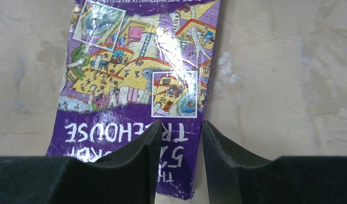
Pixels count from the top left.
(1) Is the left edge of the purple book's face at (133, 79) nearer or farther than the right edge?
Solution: farther
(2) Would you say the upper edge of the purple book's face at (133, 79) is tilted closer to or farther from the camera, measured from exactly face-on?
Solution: farther from the camera
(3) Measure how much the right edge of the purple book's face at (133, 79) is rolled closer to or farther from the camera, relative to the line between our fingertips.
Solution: closer to the camera by 9°
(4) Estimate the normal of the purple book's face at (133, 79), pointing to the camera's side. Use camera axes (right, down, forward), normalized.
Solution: x=-0.21, y=-0.12, z=-0.97
